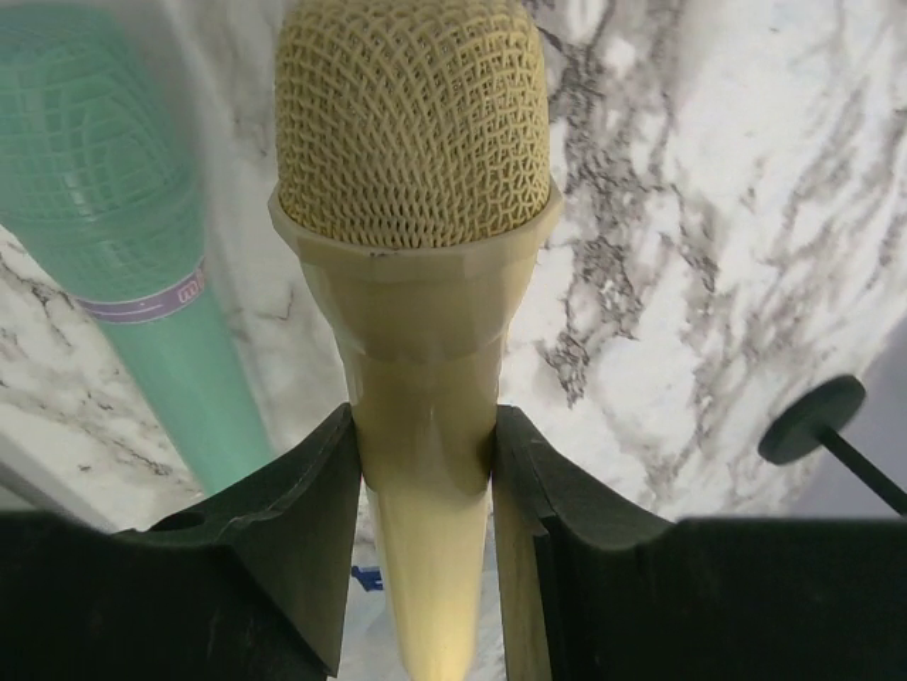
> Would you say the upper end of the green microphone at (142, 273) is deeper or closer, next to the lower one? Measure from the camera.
Closer
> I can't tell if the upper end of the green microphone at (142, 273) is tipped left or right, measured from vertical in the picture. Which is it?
Left
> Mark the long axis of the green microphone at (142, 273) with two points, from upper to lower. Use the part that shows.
(15, 4) and (238, 480)
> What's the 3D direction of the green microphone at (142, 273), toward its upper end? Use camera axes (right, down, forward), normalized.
[0.06, -0.68, -0.73]
